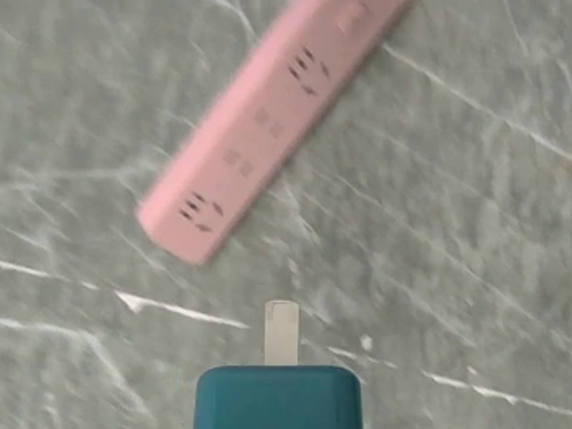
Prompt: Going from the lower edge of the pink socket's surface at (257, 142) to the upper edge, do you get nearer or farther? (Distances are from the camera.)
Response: Nearer

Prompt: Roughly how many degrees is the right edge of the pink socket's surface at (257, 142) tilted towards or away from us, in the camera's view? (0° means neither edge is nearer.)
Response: 28 degrees away

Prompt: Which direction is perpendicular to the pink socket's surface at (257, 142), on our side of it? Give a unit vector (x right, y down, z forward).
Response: x=0.47, y=0.41, z=-0.78

